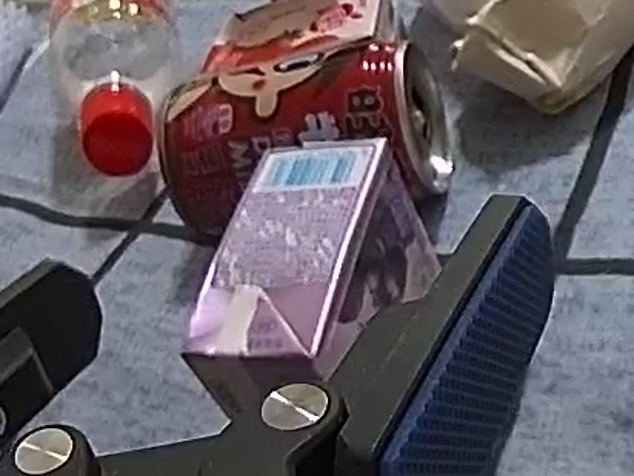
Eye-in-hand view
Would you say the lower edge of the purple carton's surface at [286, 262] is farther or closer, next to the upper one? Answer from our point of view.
Closer
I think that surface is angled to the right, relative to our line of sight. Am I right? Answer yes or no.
No
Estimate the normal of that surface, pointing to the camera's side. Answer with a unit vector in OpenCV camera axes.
x=-0.37, y=-0.68, z=-0.63
